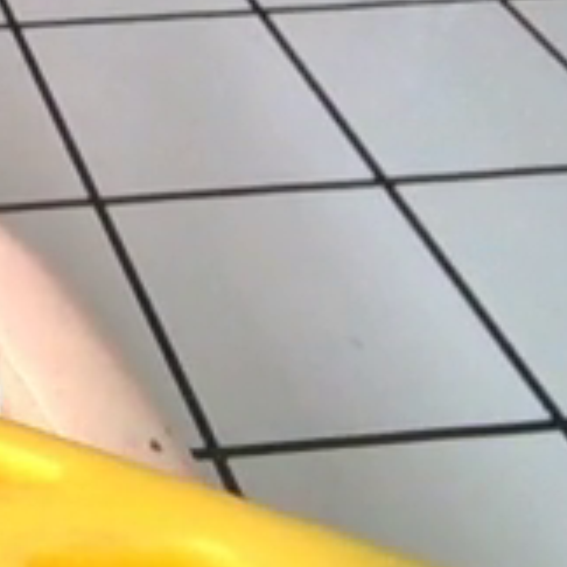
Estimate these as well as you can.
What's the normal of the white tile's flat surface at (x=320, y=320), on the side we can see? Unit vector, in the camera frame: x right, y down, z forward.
x=0.24, y=-0.70, z=-0.67

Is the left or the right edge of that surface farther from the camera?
the right edge

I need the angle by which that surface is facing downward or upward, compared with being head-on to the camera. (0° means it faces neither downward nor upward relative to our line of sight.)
45° upward

